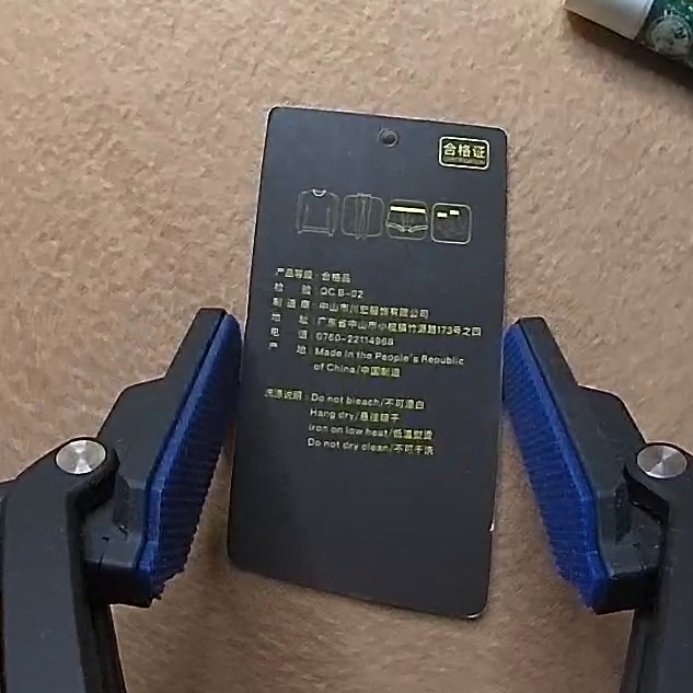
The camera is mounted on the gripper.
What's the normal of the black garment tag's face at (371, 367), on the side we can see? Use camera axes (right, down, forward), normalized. x=-0.01, y=-0.06, z=-1.00
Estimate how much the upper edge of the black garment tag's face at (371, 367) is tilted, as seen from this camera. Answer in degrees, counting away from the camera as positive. 2
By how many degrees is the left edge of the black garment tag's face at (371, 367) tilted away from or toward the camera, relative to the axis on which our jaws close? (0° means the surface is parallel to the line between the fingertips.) 1° toward the camera
